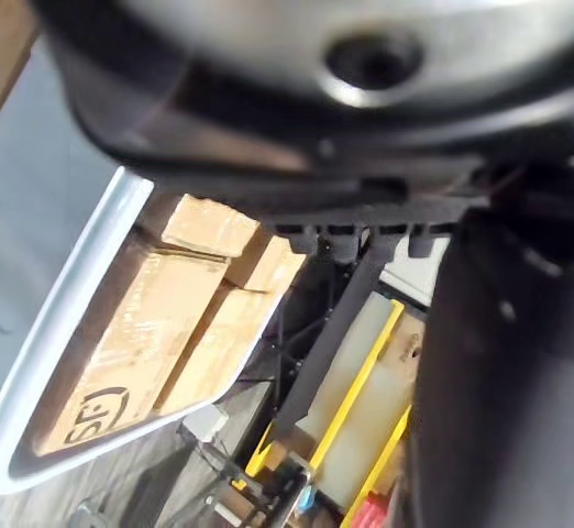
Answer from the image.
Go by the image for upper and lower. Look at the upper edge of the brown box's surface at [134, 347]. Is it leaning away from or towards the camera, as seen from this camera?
Towards.

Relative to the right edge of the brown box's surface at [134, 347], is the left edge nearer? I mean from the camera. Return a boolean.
True

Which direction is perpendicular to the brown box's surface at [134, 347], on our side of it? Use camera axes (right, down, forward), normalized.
[0.76, 0.46, -0.46]

